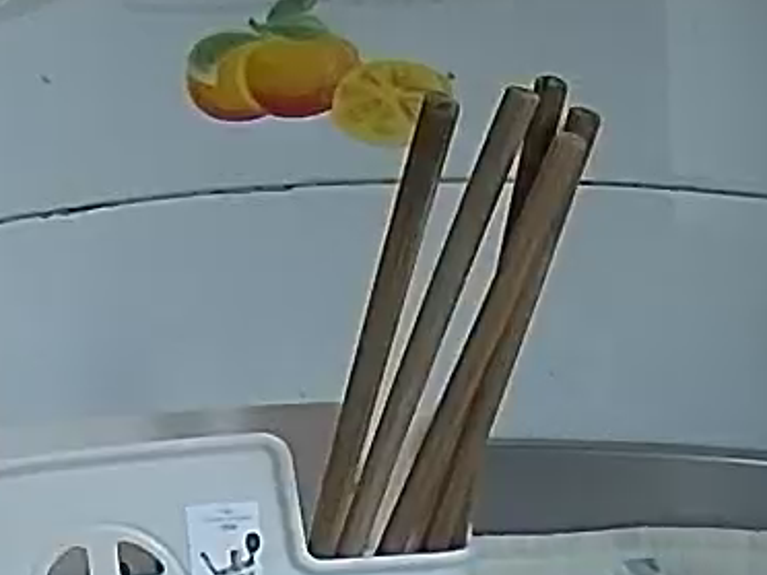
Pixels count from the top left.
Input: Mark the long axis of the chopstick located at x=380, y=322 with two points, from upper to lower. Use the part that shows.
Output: x=442, y=95 and x=321, y=554
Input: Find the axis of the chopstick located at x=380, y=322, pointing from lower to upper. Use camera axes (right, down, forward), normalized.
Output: (0.20, -0.81, -0.55)
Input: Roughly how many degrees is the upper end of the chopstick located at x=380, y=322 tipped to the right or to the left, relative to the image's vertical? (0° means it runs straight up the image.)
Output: 15° right
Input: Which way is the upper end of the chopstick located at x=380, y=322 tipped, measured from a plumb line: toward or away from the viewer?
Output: Toward
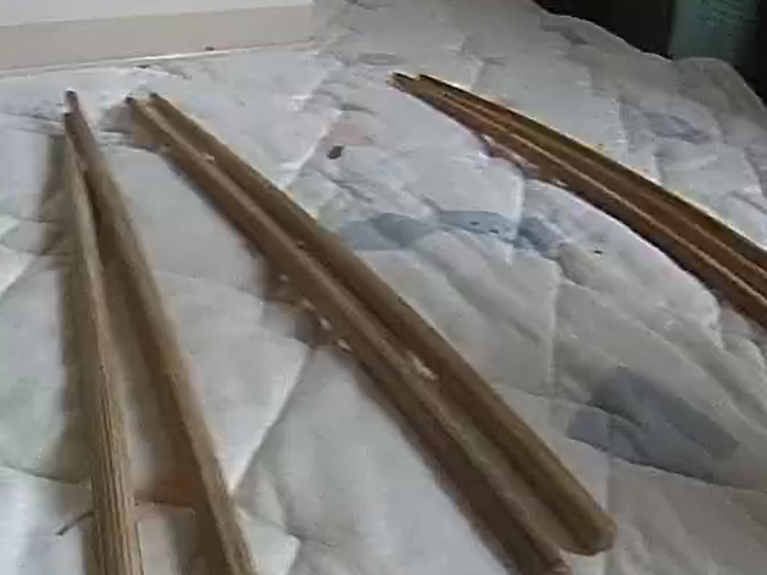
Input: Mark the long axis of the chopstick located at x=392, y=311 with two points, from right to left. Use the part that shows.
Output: x=605, y=549 and x=153, y=98
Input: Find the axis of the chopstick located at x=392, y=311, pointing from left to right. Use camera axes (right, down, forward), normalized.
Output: (0.55, 0.51, -0.67)
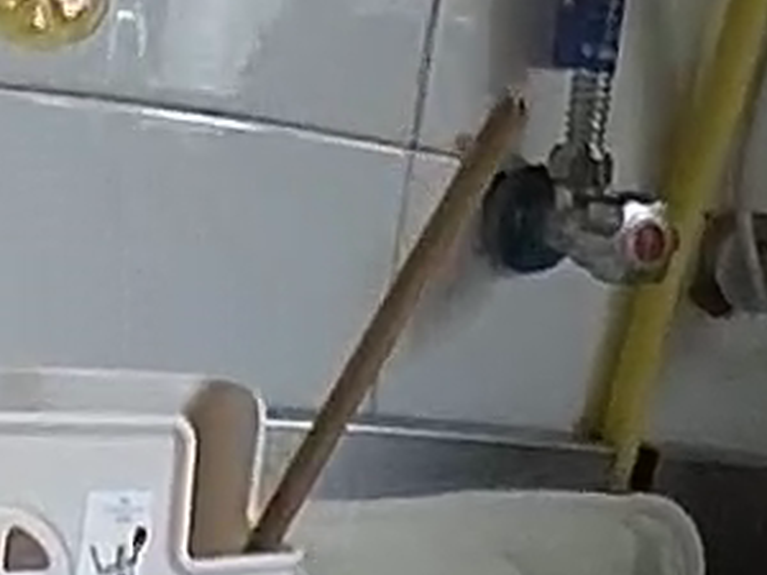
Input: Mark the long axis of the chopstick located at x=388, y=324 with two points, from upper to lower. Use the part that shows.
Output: x=521, y=96 and x=256, y=555
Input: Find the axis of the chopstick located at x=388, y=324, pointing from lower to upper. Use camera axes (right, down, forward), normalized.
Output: (0.46, -0.83, -0.31)
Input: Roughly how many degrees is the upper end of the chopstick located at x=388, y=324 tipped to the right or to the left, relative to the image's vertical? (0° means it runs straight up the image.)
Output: 30° right
